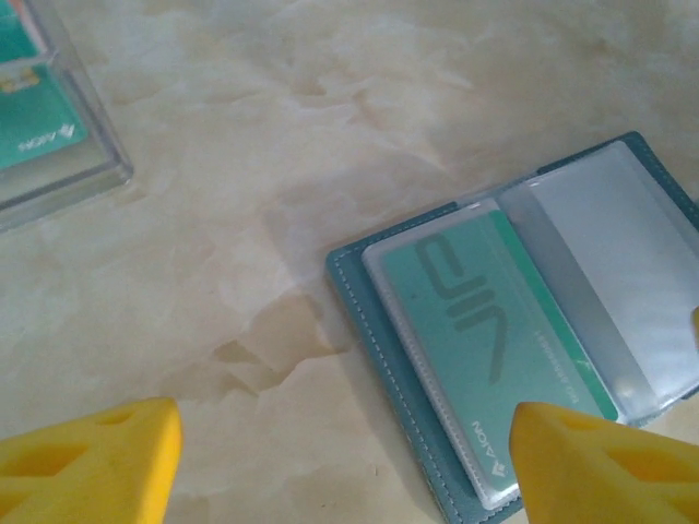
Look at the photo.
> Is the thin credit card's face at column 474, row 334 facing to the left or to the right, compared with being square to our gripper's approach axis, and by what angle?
Right by 11 degrees.
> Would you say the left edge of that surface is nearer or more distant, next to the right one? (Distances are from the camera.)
Nearer.
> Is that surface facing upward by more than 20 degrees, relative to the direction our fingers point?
Yes.
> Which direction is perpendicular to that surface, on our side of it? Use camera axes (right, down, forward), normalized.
[0.15, -0.33, -0.93]
